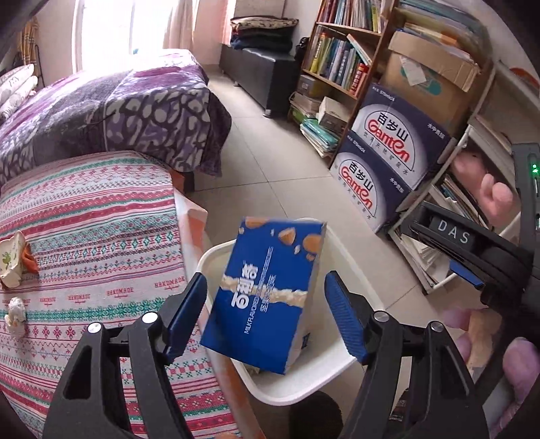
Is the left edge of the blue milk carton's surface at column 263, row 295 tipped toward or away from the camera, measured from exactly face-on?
away
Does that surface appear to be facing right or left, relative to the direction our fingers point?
left
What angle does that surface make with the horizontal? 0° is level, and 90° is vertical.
31 degrees
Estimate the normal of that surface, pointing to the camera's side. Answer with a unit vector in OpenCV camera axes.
[-0.31, -0.43, -0.85]
